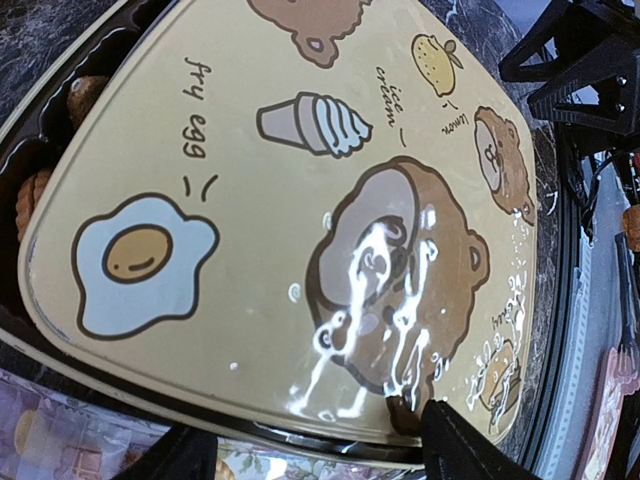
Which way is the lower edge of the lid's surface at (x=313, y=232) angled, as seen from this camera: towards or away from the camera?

Towards.

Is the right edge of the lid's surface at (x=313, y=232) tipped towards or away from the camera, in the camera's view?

Away.

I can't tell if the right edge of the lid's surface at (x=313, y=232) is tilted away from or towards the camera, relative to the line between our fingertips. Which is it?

Away.

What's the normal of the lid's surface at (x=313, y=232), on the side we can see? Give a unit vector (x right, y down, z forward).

x=0.49, y=-0.15, z=-0.86

